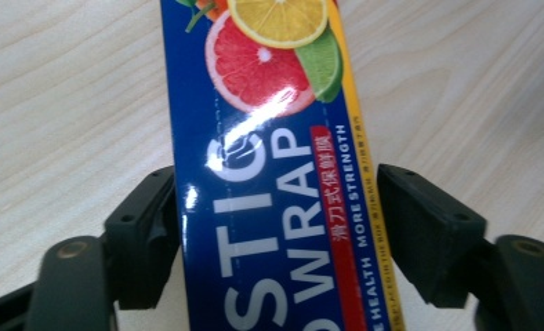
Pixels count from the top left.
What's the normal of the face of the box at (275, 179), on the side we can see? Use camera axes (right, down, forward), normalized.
(0.19, -0.19, -0.96)
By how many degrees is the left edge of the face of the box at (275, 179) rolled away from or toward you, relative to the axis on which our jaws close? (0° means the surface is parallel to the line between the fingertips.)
Toward by 7 degrees
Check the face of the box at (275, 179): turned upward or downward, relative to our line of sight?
Up
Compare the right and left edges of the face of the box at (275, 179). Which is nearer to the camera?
Left
